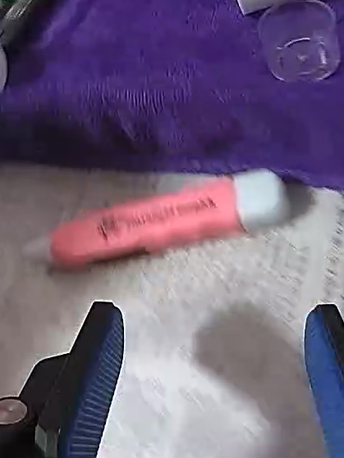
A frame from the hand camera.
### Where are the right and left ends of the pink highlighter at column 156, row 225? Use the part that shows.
column 286, row 192 and column 26, row 256

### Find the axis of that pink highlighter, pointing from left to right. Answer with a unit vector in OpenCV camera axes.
(0.93, -0.23, -0.29)

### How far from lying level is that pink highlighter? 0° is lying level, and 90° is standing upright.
0 deg.

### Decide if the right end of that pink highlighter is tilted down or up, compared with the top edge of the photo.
Up.

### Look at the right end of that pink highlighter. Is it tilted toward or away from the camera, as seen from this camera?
Toward the camera.

